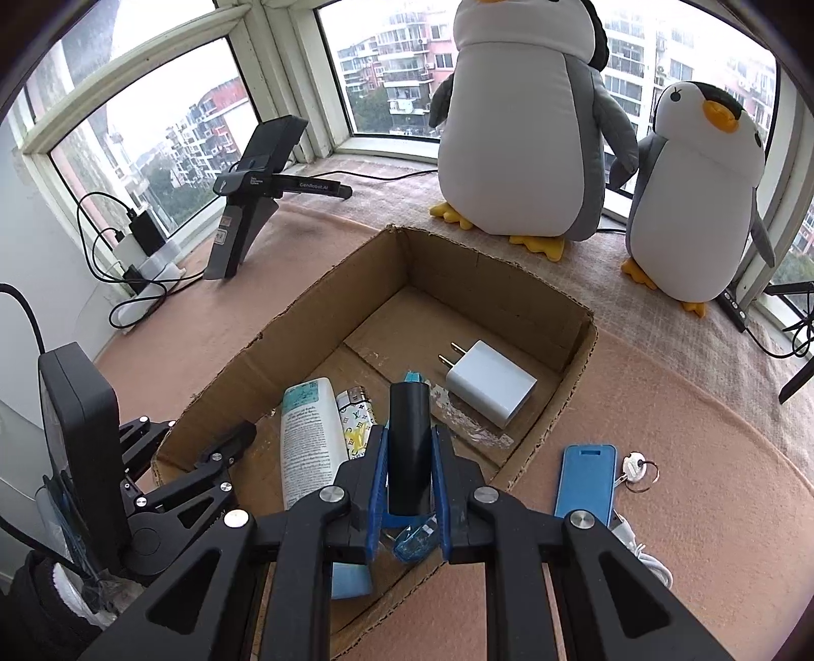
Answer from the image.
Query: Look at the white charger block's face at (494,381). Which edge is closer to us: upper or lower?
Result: Lower.
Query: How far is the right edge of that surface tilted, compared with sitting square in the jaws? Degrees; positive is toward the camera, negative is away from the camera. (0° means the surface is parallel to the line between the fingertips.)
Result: 10
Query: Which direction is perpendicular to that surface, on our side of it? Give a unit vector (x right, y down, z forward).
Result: (-0.17, -0.58, -0.80)
